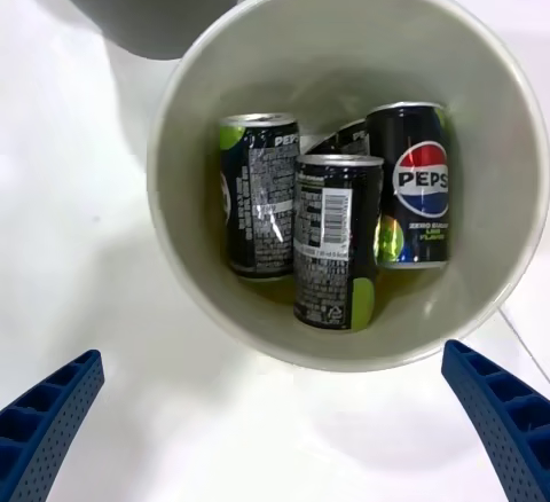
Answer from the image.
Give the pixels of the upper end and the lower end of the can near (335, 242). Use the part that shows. (340, 155) and (330, 329)
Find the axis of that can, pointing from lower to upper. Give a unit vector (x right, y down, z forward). (0.02, -0.97, -0.25)
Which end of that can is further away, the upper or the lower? The lower end.
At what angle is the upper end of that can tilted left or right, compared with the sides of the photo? Right by 3°.
